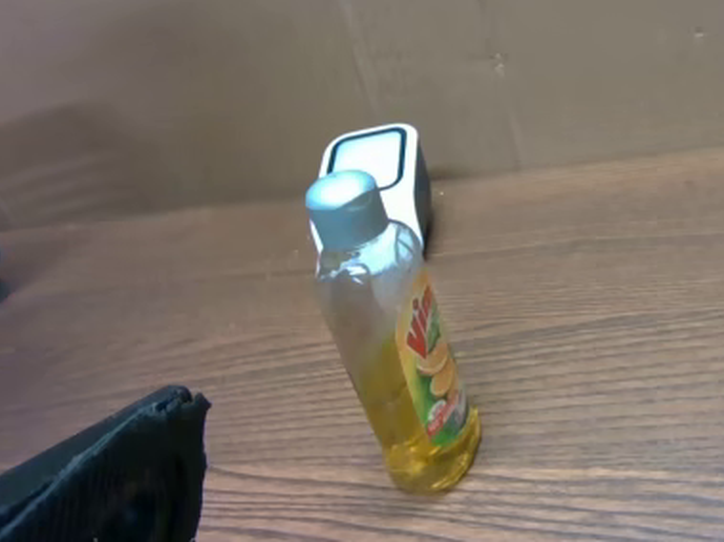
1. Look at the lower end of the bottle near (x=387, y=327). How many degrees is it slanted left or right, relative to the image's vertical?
19° right
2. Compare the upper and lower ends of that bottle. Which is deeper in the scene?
the lower end
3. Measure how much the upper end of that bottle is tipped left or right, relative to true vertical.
1° right
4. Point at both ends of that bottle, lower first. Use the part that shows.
(x=444, y=489) and (x=333, y=173)
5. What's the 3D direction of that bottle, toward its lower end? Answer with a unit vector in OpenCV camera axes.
x=0.31, y=0.87, z=0.40
